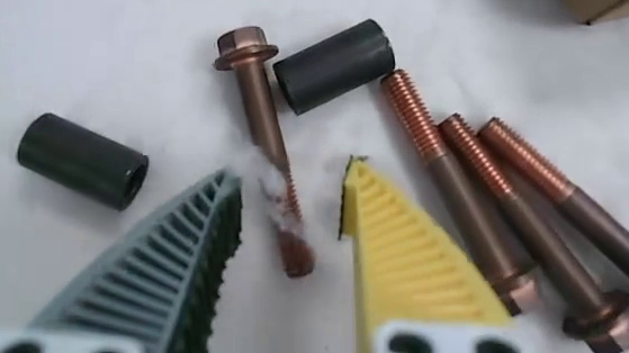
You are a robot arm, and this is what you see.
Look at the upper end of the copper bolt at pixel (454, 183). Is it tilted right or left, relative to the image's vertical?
Left

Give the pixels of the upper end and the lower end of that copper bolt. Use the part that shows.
(391, 75) and (527, 310)

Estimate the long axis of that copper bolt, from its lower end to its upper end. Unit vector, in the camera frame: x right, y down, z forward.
(-0.44, -0.89, 0.11)

